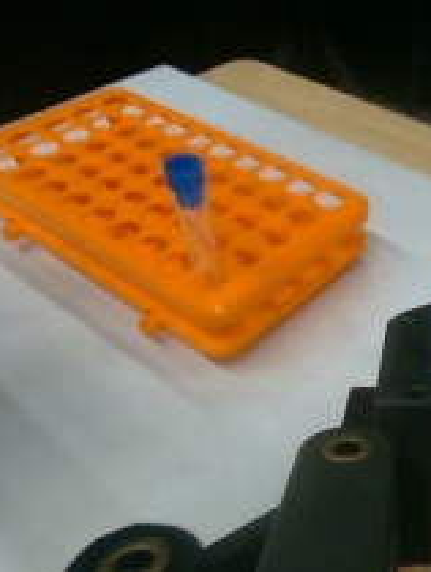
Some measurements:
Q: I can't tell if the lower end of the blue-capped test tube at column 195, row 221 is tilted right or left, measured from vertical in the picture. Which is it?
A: right
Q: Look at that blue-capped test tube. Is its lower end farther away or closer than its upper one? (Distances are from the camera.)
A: farther away
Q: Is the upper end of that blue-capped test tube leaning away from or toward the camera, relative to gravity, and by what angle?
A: 4° toward
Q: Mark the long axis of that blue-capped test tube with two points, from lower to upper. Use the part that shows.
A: column 210, row 285 and column 179, row 153
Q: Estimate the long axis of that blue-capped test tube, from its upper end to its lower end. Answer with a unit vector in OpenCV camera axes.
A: (0.15, 0.71, 0.69)
